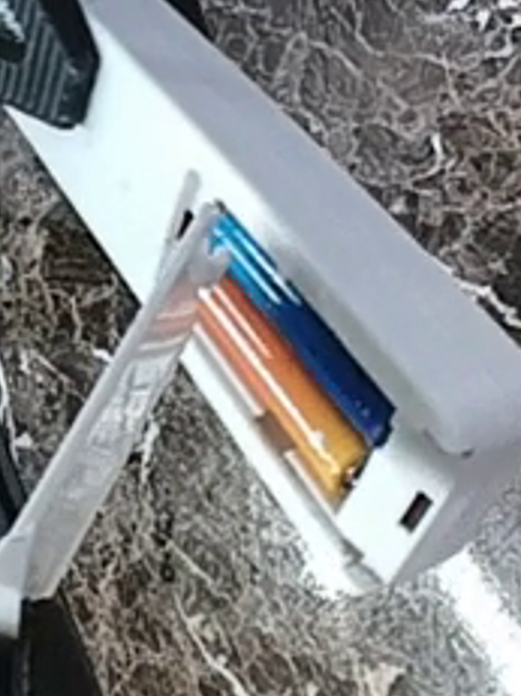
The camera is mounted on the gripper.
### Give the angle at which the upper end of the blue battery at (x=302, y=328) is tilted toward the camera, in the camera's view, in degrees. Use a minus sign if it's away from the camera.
-30

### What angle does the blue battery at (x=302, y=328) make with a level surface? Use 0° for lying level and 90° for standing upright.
6 deg

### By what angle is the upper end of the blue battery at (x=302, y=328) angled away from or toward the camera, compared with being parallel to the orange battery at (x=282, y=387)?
0 deg

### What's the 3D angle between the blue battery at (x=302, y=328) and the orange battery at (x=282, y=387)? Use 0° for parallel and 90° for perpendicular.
1 deg

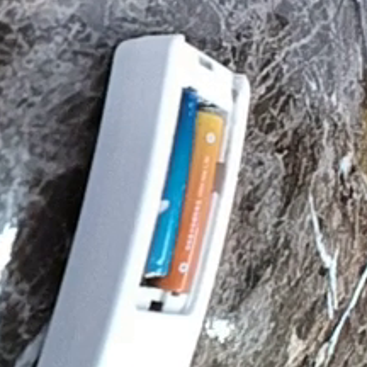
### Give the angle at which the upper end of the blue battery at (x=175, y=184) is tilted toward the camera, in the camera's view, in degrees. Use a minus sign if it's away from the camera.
-8

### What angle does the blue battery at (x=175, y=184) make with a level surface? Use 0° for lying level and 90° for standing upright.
2 deg

